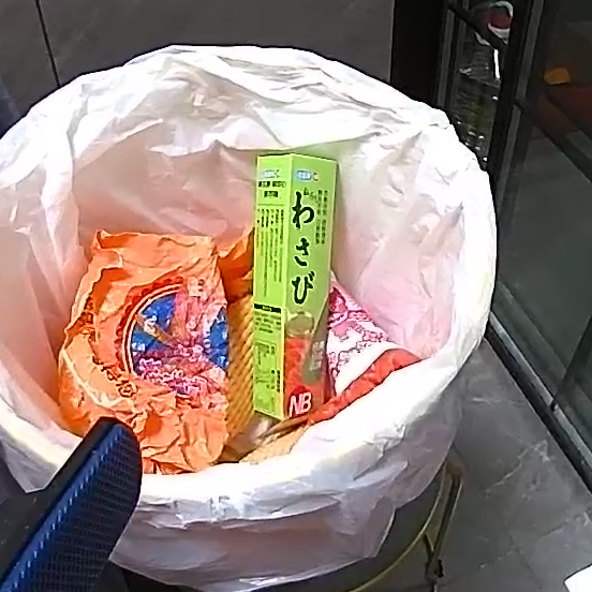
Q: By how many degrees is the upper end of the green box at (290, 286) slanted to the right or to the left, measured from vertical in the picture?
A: Right by 1°.
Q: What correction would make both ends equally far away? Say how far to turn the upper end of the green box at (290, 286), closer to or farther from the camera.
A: Turn it farther from the camera by 5°.
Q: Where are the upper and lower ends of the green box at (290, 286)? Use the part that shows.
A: (294, 153) and (289, 419)
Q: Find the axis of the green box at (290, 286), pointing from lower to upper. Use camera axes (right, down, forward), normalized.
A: (0.02, -0.99, -0.10)
